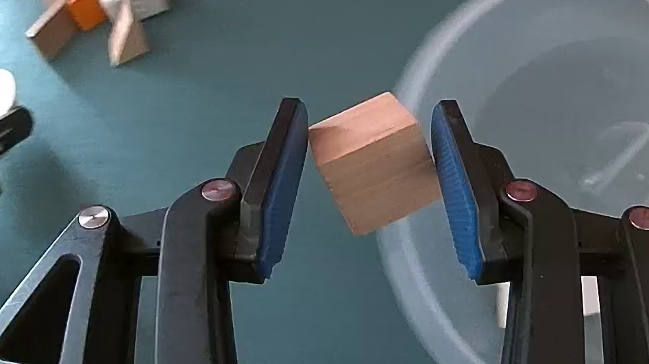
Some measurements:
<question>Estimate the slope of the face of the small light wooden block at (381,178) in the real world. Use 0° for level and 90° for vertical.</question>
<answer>57°</answer>
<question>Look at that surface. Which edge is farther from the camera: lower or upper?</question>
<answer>lower</answer>
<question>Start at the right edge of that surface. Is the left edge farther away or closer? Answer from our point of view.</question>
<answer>closer</answer>
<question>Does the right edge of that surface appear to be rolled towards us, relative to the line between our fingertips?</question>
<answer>no</answer>
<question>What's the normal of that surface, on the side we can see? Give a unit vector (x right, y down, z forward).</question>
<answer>(0.19, 0.46, -0.87)</answer>
